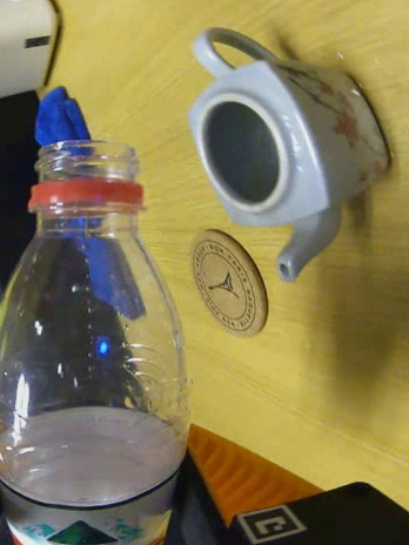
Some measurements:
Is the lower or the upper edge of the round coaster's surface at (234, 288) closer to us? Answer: upper
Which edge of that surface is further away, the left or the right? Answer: left
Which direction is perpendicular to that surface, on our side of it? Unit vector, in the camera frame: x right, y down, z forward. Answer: (-0.82, 0.37, -0.44)
